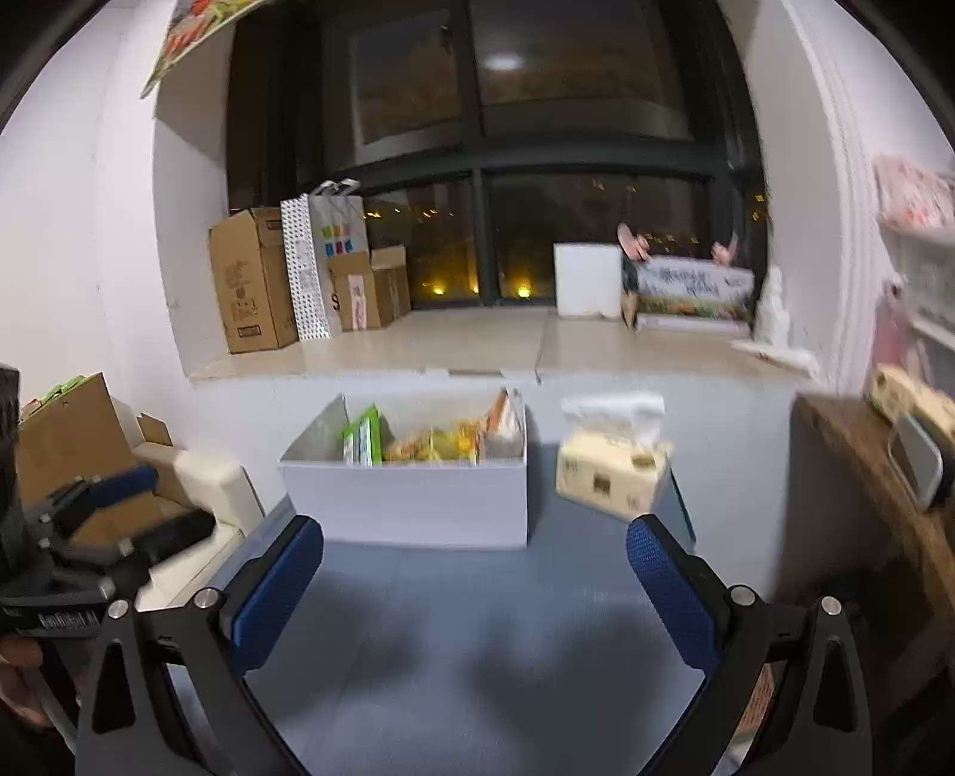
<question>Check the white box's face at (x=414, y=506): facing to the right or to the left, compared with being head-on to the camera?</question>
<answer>left</answer>
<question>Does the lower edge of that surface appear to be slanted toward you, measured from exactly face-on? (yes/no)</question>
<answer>no</answer>
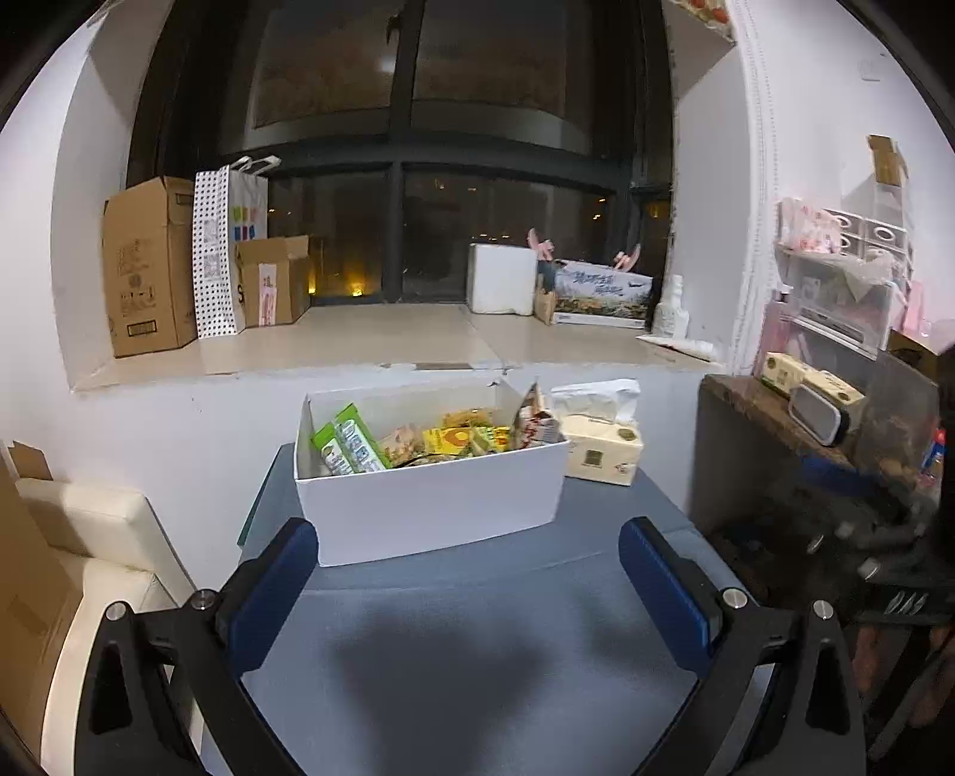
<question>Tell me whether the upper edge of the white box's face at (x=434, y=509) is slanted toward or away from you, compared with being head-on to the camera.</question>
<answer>toward</answer>
